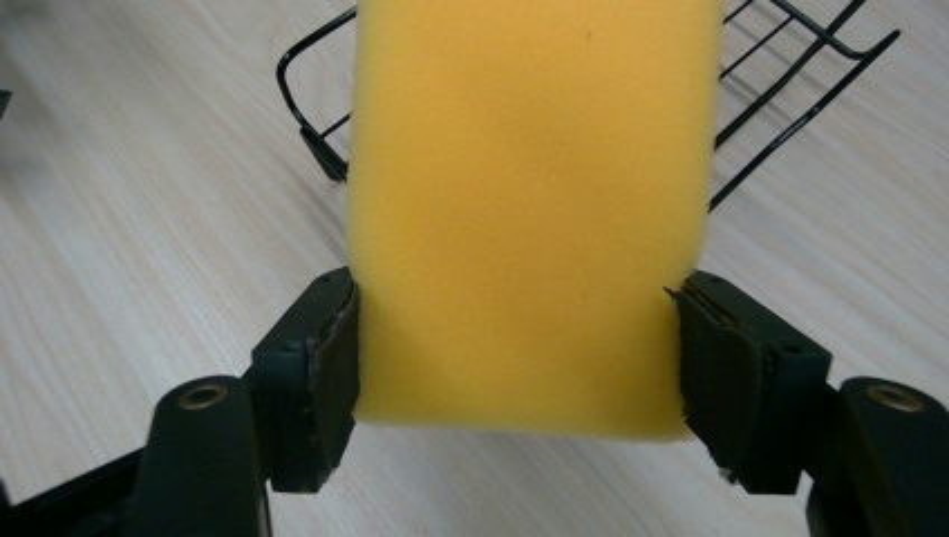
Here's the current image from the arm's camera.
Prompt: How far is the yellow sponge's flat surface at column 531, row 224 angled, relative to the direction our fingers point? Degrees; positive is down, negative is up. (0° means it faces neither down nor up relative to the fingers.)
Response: -13

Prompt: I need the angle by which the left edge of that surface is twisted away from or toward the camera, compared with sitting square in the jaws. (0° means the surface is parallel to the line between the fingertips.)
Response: Away from the camera by 3 degrees

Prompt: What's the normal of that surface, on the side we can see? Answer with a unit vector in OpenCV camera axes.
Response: [-0.05, 0.08, -1.00]

